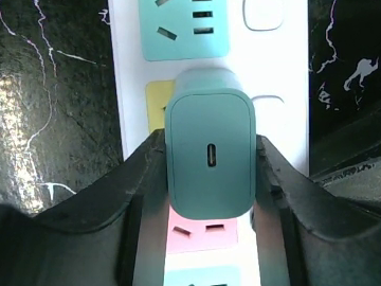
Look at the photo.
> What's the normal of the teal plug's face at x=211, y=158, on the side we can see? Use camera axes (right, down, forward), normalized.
(-0.07, 0.30, -0.95)
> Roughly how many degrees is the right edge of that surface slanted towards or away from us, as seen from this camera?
2 degrees towards.
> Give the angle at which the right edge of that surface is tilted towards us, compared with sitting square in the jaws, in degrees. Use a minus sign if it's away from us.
1
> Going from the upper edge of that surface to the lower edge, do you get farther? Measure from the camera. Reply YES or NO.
YES
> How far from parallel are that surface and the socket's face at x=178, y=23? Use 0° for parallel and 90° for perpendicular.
4 degrees.
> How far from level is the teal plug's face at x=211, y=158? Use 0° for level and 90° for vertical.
13 degrees.
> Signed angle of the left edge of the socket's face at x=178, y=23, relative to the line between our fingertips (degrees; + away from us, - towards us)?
-3
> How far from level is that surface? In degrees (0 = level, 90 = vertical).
9 degrees.
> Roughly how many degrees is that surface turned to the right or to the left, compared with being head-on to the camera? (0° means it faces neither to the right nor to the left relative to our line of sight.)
2 degrees left.
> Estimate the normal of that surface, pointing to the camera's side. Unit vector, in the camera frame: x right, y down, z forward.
(-0.01, 0.30, -0.95)
